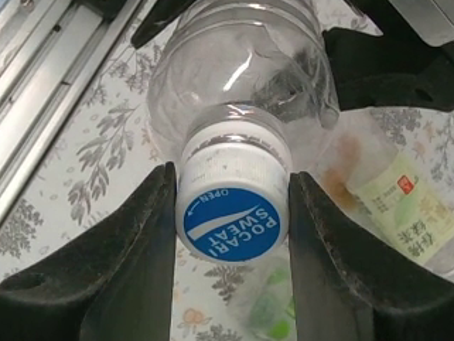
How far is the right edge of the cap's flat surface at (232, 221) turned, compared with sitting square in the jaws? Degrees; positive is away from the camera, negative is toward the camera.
-1
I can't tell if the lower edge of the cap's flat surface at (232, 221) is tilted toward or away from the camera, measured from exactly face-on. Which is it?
away
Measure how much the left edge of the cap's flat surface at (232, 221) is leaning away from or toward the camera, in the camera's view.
3 degrees away
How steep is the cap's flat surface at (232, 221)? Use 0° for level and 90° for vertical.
53 degrees
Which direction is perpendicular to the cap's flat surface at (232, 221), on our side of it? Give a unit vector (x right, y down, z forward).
x=-0.05, y=0.57, z=-0.82
